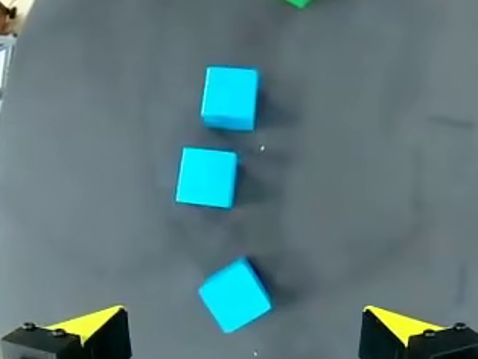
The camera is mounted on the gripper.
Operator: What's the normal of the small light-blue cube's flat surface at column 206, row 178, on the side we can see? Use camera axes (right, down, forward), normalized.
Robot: x=-0.05, y=-0.12, z=-0.99
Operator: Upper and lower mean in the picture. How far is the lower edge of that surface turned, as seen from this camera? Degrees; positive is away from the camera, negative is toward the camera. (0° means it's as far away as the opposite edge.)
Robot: -7
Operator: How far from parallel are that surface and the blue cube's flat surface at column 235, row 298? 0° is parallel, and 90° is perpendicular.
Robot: 0°
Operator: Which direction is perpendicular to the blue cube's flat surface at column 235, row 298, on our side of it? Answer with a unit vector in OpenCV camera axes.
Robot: x=-0.05, y=-0.12, z=-0.99
